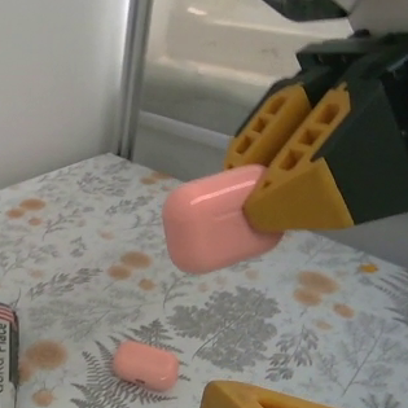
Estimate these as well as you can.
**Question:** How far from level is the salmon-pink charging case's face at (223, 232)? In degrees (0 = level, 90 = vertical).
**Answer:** 75 deg

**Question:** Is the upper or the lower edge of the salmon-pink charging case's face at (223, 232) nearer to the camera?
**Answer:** upper

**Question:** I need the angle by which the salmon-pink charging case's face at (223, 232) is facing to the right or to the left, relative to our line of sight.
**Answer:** right by 34 deg

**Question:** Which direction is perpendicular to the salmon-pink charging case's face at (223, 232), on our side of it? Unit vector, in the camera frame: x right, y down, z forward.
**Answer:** x=0.52, y=0.21, z=-0.83

